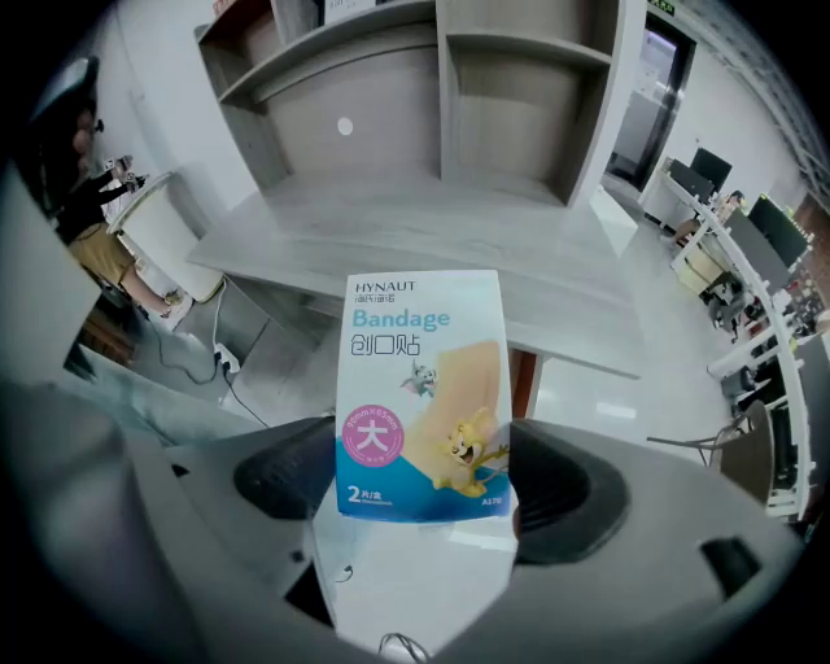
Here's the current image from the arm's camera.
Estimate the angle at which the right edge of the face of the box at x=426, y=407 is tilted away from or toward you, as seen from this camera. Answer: Away by 4 deg
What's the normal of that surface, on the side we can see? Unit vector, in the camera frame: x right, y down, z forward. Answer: x=0.01, y=-0.27, z=-0.96
